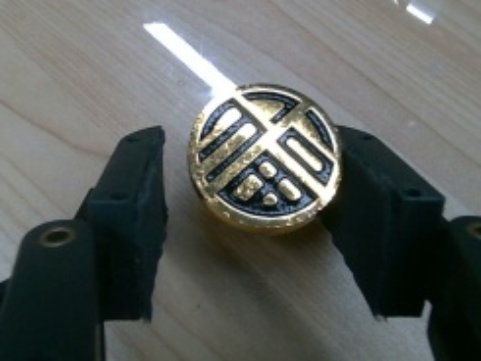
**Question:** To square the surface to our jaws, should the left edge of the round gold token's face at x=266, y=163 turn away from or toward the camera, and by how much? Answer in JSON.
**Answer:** {"turn": "toward", "degrees": 3}

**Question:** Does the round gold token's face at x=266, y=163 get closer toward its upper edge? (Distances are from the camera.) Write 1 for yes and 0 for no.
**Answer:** 0

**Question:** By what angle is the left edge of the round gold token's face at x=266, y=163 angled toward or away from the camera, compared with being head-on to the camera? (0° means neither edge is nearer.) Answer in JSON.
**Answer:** {"direction": "toward", "degrees": 5}

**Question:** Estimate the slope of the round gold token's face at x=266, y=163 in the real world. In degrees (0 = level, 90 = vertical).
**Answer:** 8°

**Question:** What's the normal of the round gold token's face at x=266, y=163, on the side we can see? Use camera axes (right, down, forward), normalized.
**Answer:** x=0.02, y=-0.17, z=-0.99

